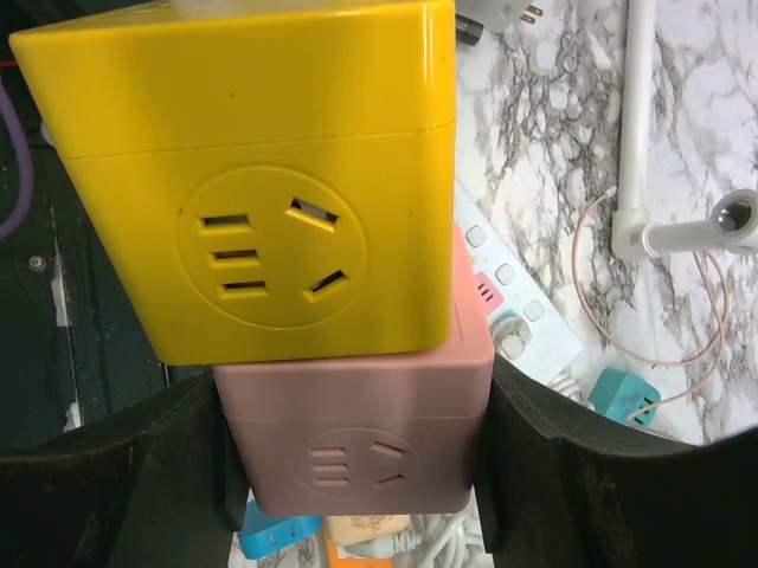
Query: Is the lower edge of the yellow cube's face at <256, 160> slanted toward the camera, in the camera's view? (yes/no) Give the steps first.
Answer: Normal (right, down, forward): x=0.03, y=0.57, z=-0.82
Result: No.
